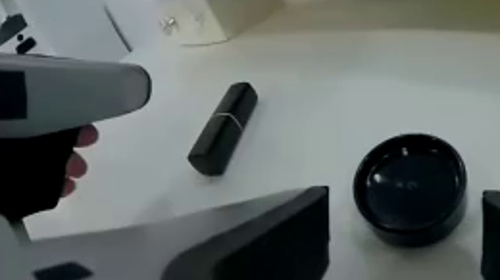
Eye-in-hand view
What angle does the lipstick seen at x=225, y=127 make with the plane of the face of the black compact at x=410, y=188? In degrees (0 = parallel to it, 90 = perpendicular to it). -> 4 degrees.
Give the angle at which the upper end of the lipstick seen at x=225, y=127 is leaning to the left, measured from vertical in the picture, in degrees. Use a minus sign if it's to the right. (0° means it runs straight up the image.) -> -28
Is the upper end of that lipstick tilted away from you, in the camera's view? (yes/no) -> Yes.
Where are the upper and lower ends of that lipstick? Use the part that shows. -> x=250, y=84 and x=202, y=174
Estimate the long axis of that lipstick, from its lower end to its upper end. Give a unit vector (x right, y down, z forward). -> (0.33, -0.76, 0.57)
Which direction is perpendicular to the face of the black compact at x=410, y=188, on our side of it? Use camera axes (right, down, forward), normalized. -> (-0.54, -0.59, -0.60)
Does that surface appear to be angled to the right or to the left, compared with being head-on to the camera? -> Left.
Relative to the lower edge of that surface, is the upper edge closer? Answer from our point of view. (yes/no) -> No.
